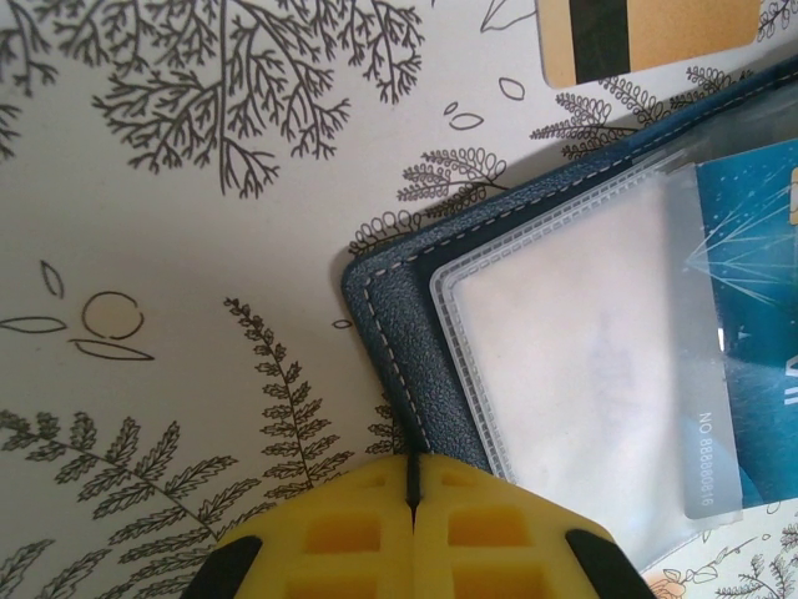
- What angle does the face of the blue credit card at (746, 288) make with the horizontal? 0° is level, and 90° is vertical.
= 26°.
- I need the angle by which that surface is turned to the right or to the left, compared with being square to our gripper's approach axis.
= 2° left.
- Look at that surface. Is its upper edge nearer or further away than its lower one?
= Nearer.
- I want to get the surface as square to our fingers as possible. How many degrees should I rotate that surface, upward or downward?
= Turn it 3° down.
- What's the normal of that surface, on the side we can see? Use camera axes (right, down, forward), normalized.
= (-0.05, 0.40, -0.92)
